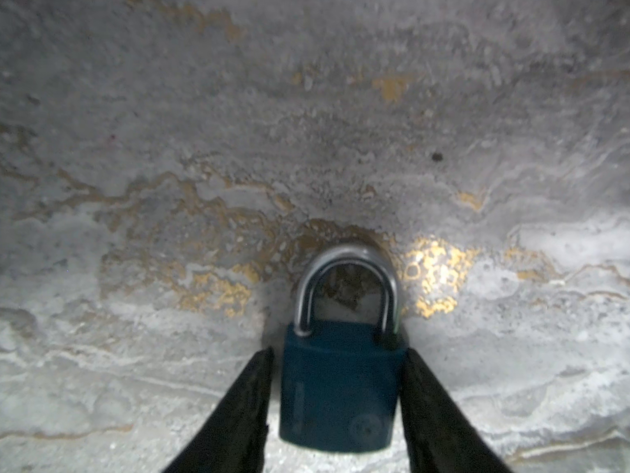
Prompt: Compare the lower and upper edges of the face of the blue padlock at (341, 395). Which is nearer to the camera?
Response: The upper edge.

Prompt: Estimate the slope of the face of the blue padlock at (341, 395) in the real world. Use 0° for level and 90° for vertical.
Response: 2 deg.

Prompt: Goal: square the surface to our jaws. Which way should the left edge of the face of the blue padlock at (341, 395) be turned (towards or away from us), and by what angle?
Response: Turn it towards us by 2 deg.

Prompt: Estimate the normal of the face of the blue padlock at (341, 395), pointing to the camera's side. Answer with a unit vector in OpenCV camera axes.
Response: (-0.10, 0.26, -0.96)

